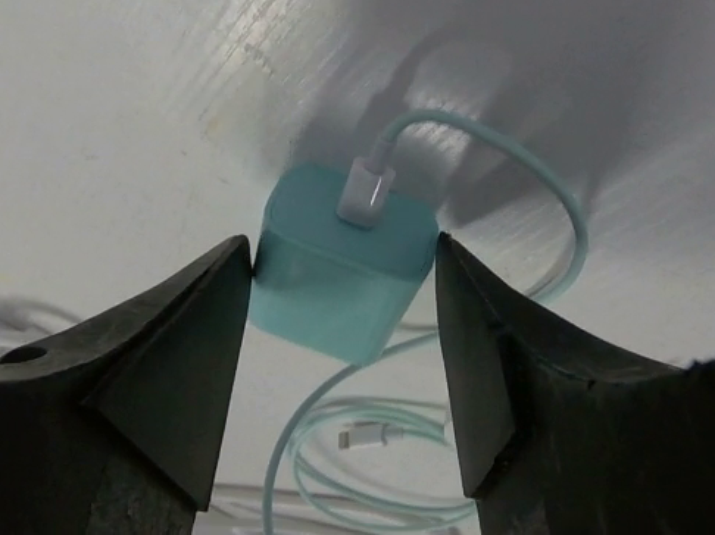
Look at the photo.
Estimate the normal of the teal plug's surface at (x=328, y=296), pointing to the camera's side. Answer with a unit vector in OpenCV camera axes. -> x=-0.23, y=0.66, z=-0.72
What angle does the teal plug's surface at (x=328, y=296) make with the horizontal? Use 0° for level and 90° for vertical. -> 7 degrees
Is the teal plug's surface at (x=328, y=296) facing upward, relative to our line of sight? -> No
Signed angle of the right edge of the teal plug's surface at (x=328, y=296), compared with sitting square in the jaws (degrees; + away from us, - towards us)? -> -12
